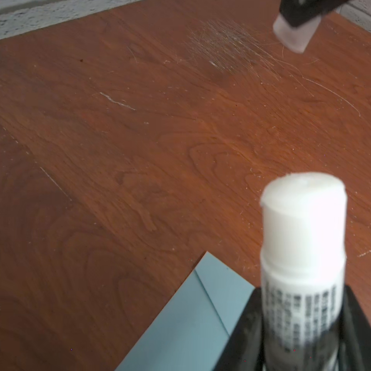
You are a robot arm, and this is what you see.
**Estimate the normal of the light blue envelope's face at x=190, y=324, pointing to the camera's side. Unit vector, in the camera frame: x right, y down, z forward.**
(-0.17, -0.49, -0.85)

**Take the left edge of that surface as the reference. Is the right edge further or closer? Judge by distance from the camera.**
closer

